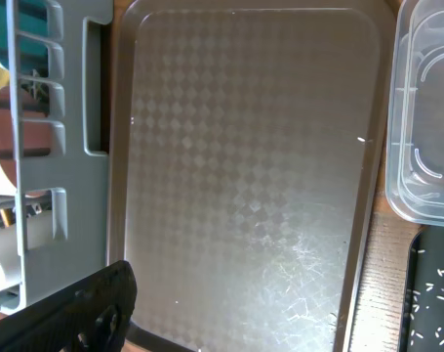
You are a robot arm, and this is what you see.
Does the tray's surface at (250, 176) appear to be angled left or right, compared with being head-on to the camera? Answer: left
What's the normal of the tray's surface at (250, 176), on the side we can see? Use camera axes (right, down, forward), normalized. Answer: x=-0.52, y=0.10, z=-0.85
